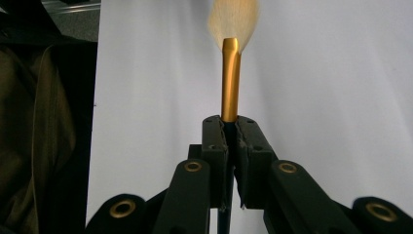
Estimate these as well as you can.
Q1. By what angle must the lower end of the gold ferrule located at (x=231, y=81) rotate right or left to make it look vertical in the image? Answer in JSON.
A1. {"turn": "right", "degrees": 2}

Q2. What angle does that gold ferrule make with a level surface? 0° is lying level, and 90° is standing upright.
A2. 36°

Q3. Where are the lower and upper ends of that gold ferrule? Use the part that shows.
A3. (x=230, y=122) and (x=233, y=38)

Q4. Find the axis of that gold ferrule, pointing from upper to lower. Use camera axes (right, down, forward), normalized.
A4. x=0.00, y=0.96, z=0.28

